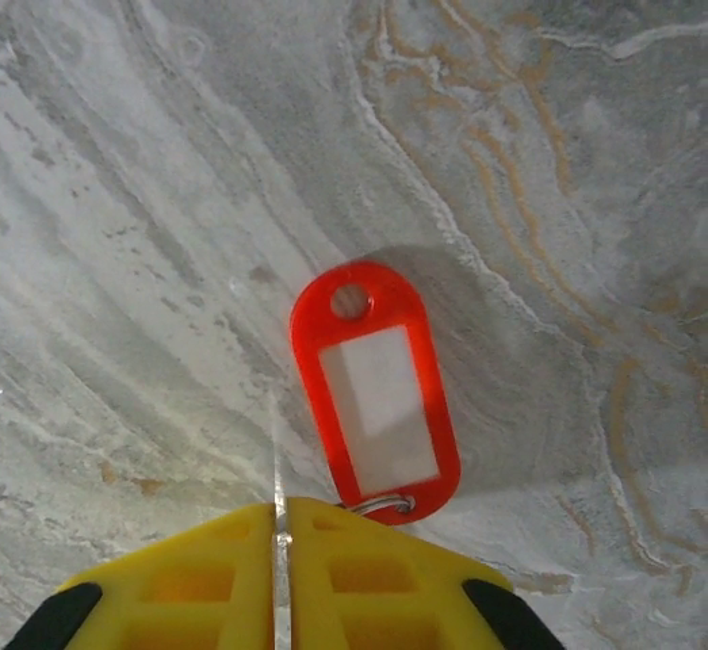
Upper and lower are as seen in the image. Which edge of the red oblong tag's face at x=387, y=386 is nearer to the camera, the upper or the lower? upper
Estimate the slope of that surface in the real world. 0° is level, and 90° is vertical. 0°
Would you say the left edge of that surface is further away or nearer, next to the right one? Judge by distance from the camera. nearer
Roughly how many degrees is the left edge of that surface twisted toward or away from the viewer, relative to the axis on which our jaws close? 3° toward
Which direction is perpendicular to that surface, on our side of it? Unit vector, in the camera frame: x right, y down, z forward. [0.19, 0.35, -0.92]
